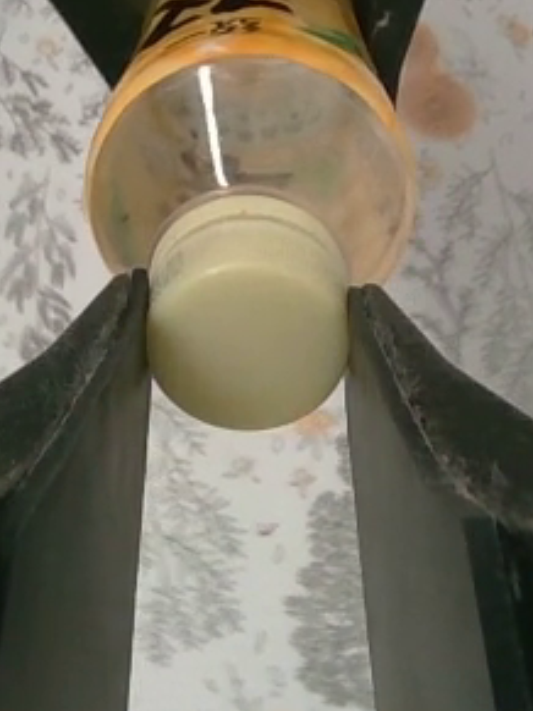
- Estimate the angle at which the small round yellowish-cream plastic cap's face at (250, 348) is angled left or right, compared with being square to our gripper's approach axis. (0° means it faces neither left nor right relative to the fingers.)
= 4 deg right.
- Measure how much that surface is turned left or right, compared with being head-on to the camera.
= 3 deg right.
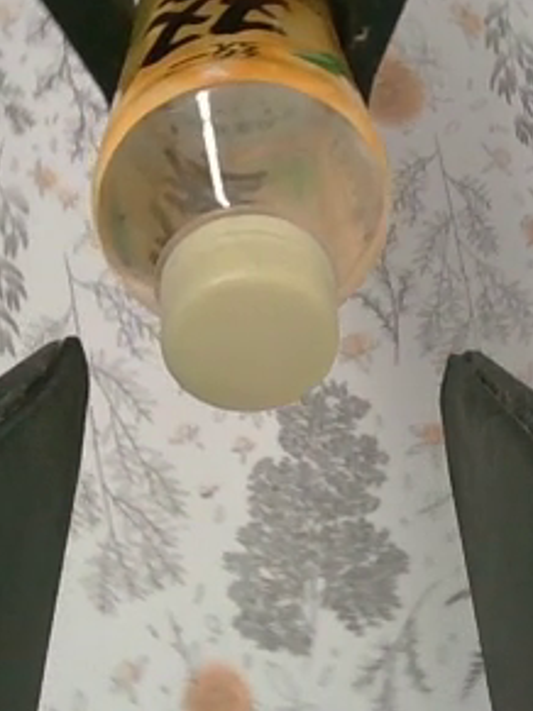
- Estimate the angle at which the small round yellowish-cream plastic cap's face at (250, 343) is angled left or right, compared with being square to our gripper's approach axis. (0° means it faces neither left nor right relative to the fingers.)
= 4 deg right.
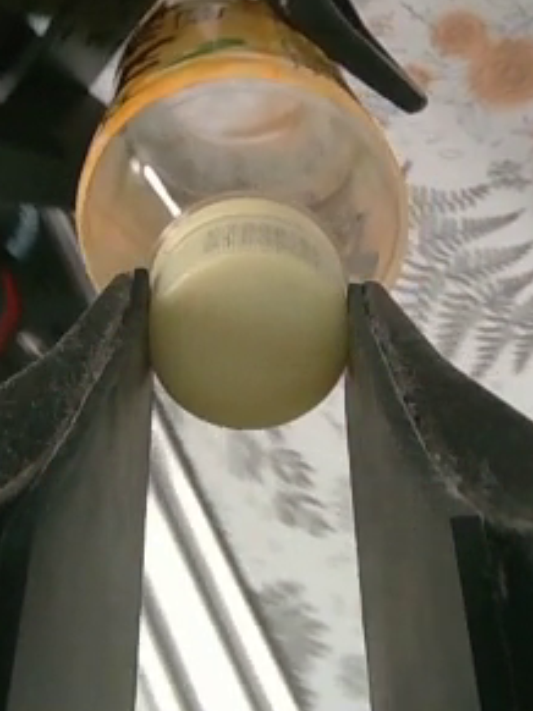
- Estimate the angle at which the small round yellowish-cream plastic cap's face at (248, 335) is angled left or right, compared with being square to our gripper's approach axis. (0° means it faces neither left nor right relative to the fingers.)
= 5 deg right.
